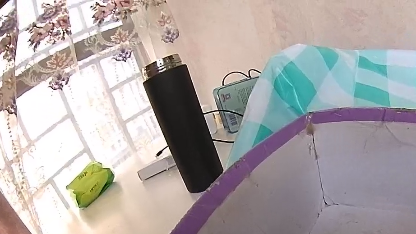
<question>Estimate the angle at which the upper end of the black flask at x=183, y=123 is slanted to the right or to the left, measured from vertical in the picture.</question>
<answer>to the left by 18°</answer>
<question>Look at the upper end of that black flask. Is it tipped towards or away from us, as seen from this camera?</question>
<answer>towards us</answer>
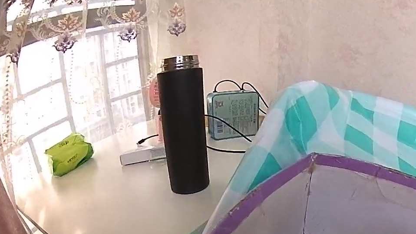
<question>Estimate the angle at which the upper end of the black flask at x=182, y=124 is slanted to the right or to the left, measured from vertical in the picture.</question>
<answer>to the left by 6°</answer>
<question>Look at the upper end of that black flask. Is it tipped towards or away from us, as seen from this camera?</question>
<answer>towards us</answer>
